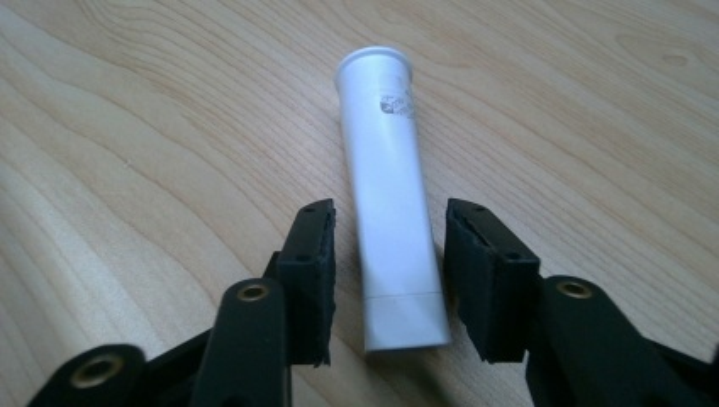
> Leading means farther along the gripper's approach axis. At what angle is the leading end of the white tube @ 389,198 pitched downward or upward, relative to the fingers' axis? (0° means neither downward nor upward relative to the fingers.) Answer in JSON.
{"direction": "up", "degrees": 48}
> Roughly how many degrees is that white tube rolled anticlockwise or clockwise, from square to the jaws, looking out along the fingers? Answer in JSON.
{"direction": "anticlockwise", "degrees": 7}
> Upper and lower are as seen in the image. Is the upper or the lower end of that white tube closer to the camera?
lower
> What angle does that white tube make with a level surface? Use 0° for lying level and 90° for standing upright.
3 deg
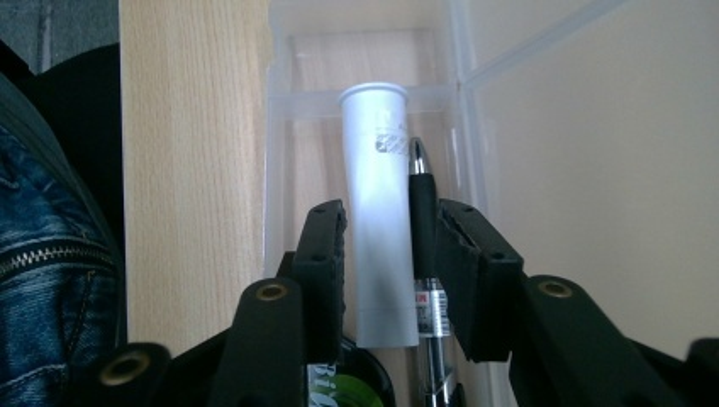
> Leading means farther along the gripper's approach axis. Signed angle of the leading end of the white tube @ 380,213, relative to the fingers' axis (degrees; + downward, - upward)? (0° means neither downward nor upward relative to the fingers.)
-64
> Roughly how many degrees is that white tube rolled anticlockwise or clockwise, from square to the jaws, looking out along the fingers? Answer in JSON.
{"direction": "anticlockwise", "degrees": 3}
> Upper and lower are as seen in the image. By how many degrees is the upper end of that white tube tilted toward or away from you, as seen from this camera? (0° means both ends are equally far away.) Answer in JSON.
{"direction": "away", "degrees": 8}
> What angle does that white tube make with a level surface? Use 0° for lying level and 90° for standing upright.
4 deg
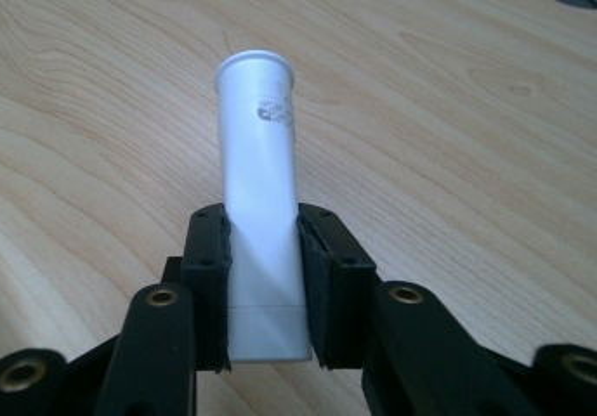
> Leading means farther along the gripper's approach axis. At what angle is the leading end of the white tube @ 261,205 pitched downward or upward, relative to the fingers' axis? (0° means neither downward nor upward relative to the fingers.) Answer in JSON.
{"direction": "up", "degrees": 54}
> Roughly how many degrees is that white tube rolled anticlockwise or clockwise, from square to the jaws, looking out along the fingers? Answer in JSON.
{"direction": "anticlockwise", "degrees": 2}
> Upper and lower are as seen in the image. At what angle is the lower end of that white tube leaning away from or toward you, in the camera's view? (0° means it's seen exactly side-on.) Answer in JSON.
{"direction": "toward", "degrees": 21}
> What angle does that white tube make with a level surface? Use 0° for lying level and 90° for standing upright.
10 deg
